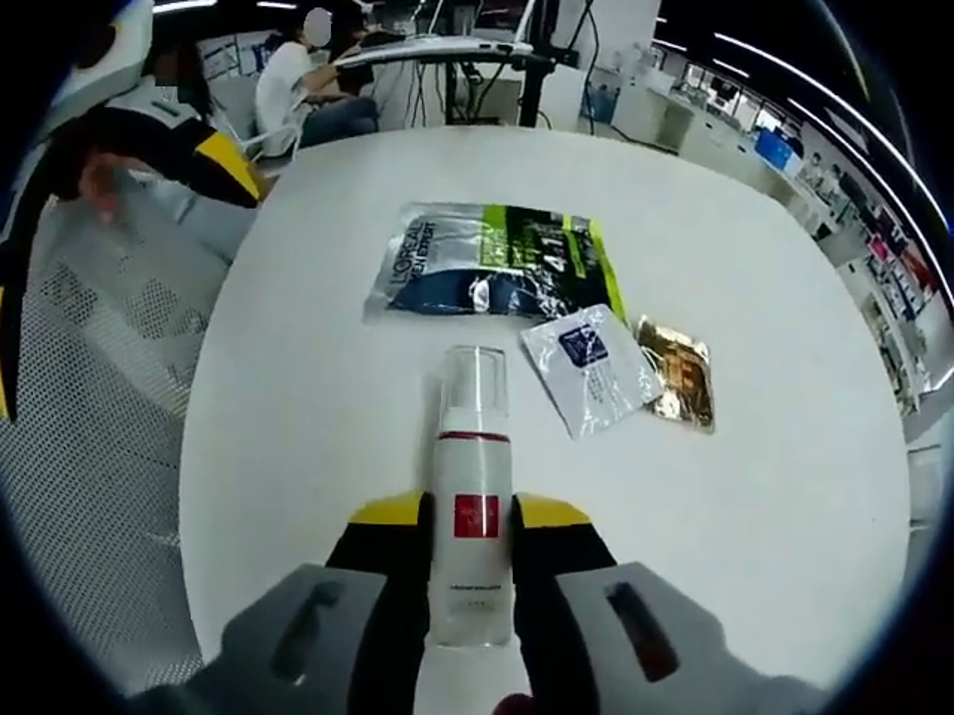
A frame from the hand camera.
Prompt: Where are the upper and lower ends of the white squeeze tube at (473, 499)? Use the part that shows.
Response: (476, 347) and (469, 646)

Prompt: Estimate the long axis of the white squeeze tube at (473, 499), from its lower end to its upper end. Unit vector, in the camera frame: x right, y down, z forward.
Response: (0.02, -0.88, 0.48)

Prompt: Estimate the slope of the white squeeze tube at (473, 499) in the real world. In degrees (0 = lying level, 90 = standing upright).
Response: 2°.

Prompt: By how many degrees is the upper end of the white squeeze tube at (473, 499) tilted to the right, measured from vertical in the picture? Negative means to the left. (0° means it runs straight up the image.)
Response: 1

